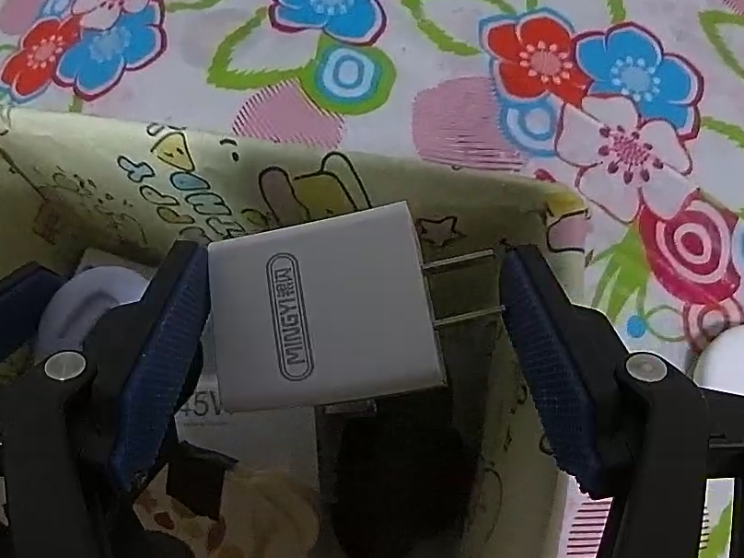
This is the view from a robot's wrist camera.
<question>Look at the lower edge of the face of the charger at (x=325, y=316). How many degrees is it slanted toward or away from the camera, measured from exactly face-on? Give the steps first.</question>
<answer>Normal (right, down, forward): x=-0.14, y=-0.28, z=-0.95
Result: Toward by 13°.</answer>
